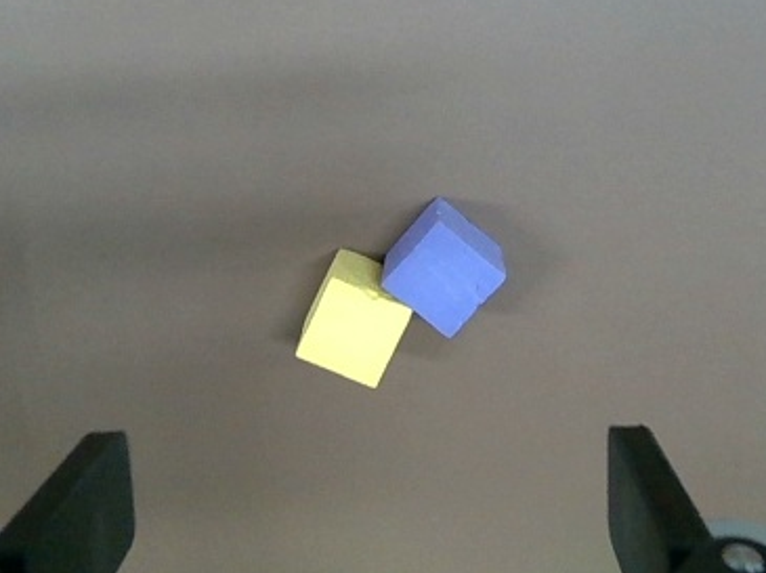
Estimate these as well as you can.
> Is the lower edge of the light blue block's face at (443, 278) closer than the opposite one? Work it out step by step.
Normal (right, down, forward): x=-0.06, y=0.38, z=-0.92
Result: no
